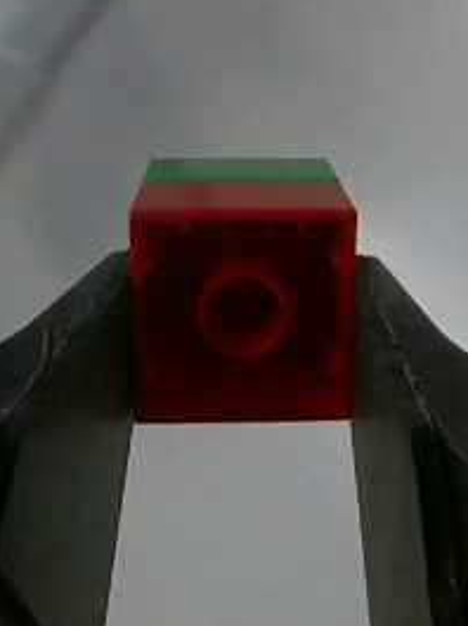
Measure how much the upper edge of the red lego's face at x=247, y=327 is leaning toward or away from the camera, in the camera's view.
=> 17° toward the camera
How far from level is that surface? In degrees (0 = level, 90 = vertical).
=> 43°
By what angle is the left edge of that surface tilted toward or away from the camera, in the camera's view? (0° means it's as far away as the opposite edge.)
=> 1° toward the camera
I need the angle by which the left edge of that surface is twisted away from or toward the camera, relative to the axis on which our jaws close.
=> 4° toward the camera
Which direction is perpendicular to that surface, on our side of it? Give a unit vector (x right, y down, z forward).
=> x=0.01, y=0.29, z=-0.96
